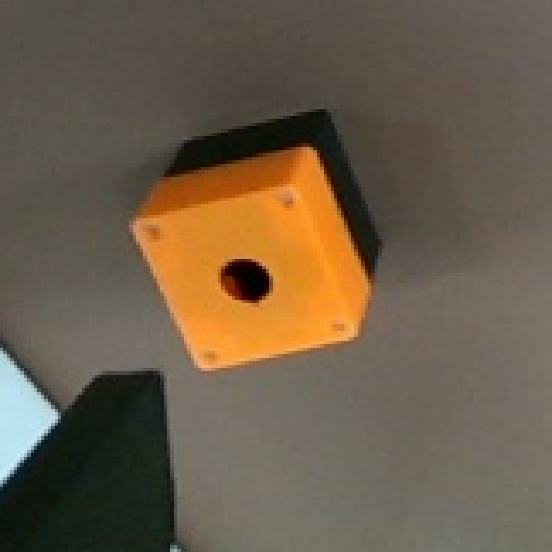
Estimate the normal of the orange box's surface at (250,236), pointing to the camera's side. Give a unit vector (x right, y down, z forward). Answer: (-0.22, 0.58, -0.79)
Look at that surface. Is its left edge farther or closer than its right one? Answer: Farther
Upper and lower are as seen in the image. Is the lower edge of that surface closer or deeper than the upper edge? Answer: Deeper
